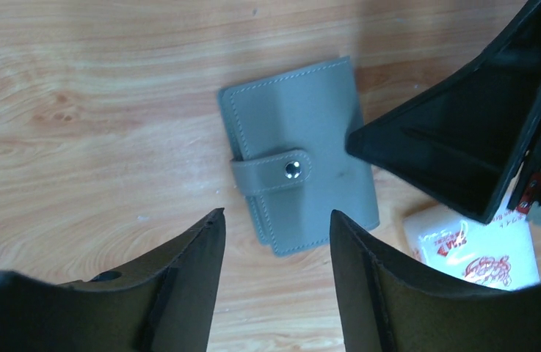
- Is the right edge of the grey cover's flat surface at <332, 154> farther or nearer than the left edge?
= Farther
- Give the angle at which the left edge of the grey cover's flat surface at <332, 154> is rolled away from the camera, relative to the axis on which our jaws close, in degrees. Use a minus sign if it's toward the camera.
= -5
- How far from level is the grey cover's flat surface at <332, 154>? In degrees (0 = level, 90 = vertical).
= 4 degrees
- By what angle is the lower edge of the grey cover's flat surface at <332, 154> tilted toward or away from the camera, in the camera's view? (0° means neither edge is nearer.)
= Away by 8 degrees
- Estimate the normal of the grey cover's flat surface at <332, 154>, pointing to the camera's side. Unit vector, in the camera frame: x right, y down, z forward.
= (0.08, 0.20, -0.98)
